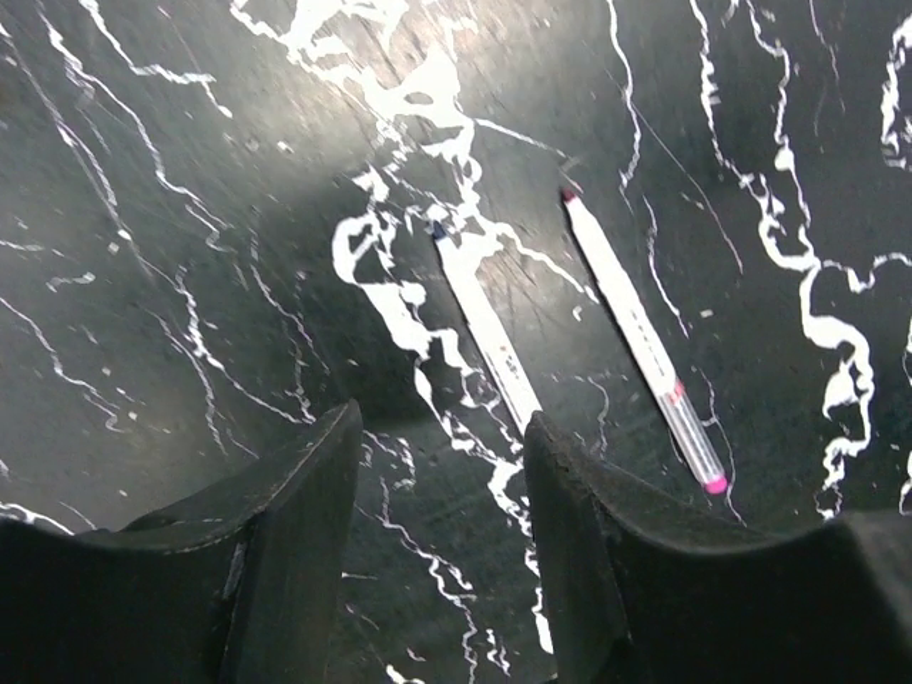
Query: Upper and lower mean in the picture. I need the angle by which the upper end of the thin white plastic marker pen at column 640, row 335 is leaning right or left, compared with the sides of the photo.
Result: 26 deg left
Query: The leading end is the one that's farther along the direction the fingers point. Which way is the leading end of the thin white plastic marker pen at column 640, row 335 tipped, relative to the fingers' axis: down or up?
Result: Up
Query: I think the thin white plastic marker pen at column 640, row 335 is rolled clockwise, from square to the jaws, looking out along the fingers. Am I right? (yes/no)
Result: No
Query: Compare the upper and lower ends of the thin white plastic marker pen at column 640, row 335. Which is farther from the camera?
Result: The lower end
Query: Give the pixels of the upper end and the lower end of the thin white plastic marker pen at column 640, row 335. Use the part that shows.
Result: column 566, row 187 and column 719, row 494
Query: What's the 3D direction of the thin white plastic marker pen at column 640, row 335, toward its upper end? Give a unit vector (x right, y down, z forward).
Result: [-0.50, -0.81, -0.30]
